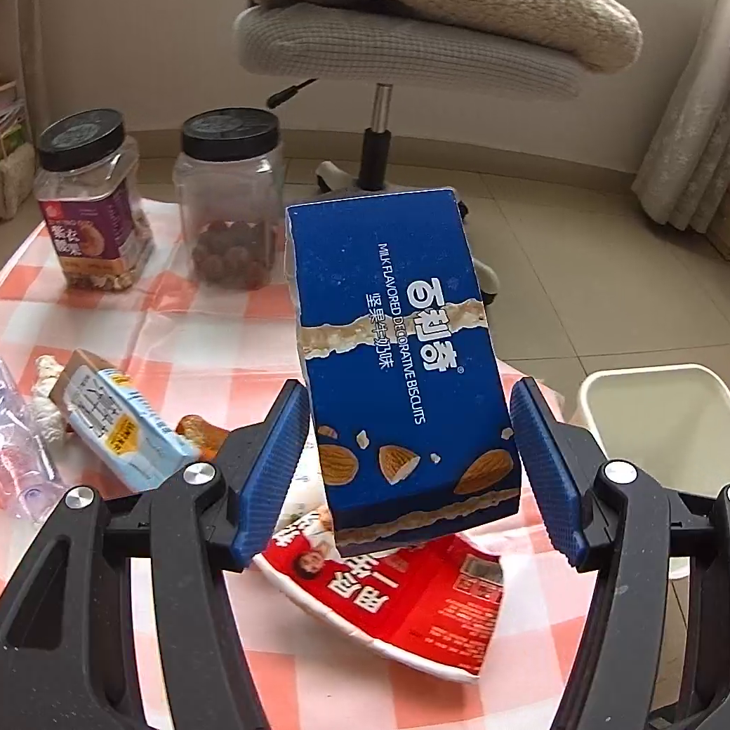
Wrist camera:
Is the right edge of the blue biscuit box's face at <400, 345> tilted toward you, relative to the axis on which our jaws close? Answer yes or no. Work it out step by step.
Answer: Normal (right, down, forward): (0.05, -0.12, -0.99)
Line between the fingertips: (1.00, 0.01, -0.09)
Result: no
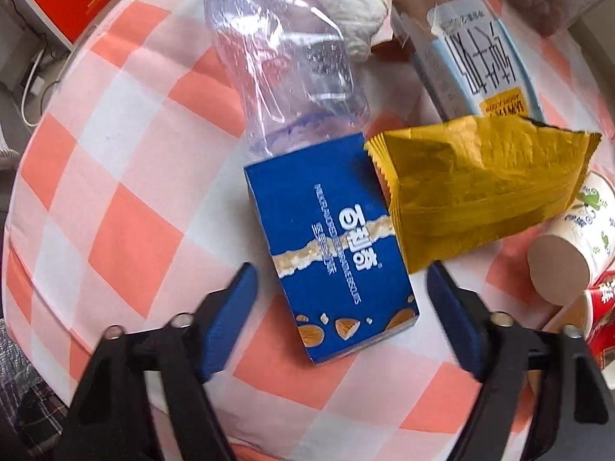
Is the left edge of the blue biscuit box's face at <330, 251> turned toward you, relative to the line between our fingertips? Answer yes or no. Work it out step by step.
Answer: Normal (right, down, forward): (0.04, 0.03, -1.00)
Line between the fingertips: (0.99, 0.01, -0.12)
Result: yes
